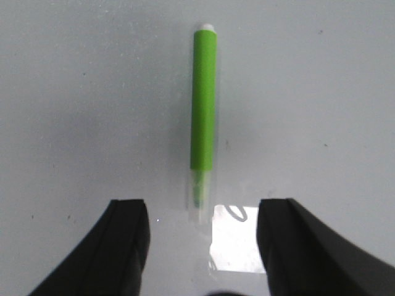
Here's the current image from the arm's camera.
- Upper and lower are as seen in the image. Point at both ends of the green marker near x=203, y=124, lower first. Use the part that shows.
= x=200, y=221 and x=206, y=24
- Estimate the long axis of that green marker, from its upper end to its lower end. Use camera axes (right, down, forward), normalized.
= x=-0.03, y=0.99, z=0.10
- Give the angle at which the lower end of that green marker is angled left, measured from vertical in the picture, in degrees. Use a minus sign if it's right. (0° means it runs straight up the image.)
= 2
